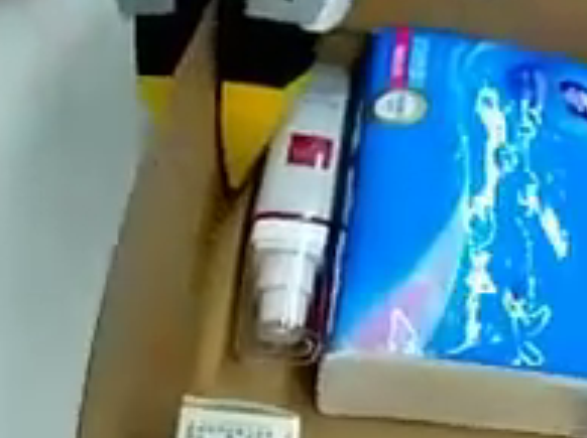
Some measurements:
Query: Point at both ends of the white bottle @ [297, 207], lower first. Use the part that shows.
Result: [272, 352] and [327, 65]
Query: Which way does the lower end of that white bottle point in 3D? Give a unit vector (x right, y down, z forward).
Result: (-0.14, 0.85, -0.50)
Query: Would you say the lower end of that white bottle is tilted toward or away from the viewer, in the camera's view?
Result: Toward
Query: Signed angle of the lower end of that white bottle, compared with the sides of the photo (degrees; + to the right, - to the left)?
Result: -11
